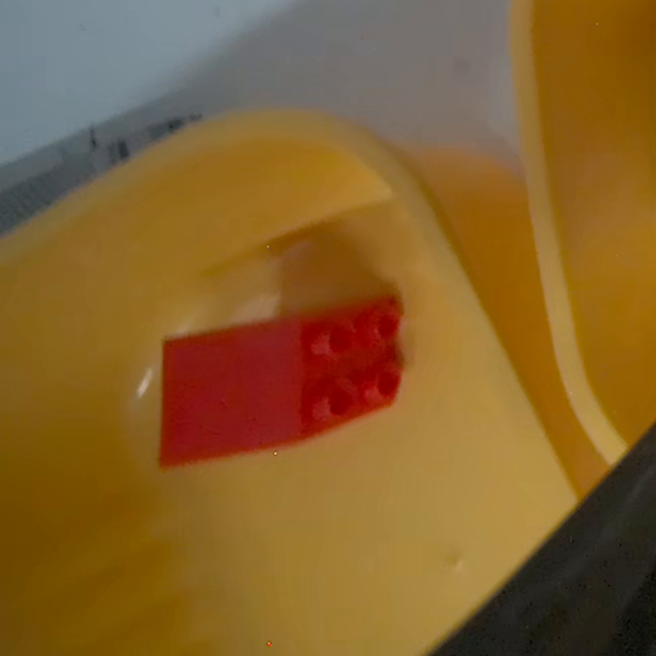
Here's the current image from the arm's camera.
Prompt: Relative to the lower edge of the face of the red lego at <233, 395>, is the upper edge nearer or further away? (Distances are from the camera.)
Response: nearer

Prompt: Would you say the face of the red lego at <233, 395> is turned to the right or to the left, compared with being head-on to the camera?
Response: left

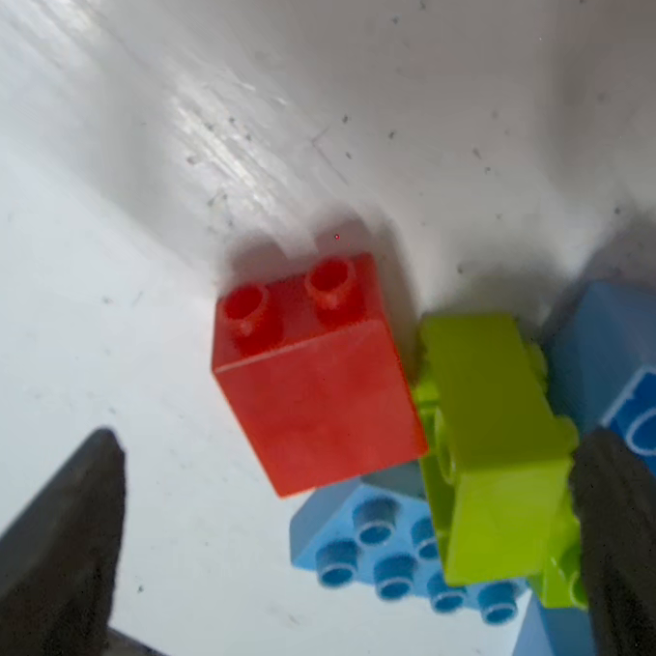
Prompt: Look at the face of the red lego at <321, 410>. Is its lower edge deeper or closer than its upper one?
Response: deeper

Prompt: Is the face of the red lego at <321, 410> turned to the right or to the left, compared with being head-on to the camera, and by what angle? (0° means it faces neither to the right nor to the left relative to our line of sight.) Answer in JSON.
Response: {"direction": "right", "degrees": 7}

